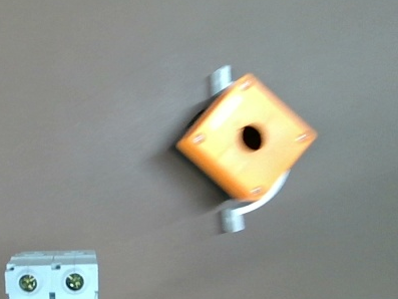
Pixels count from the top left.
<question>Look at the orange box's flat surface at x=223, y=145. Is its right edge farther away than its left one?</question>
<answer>Yep</answer>
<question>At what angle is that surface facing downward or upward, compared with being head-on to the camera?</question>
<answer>Upward by 7 degrees</answer>
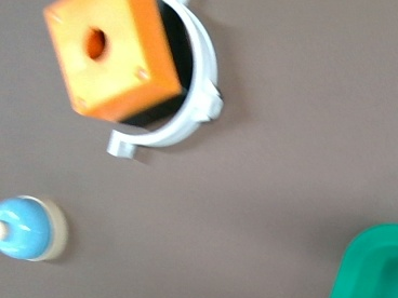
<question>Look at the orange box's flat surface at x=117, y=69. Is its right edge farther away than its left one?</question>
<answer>Nope</answer>
